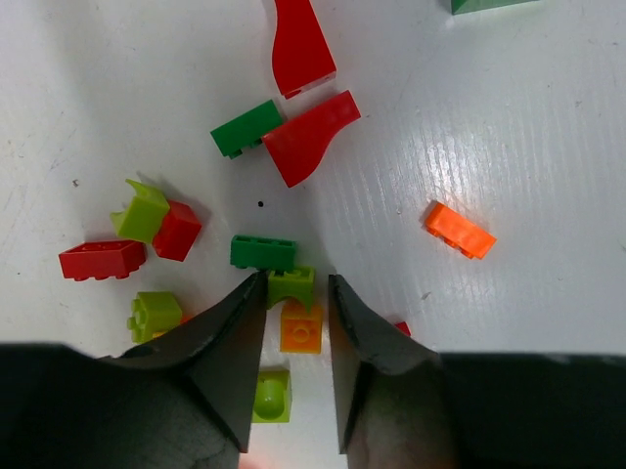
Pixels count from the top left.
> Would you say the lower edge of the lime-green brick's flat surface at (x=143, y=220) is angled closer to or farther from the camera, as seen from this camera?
Farther
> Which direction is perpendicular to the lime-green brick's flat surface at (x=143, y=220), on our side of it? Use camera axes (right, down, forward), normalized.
(0.42, 0.40, -0.81)
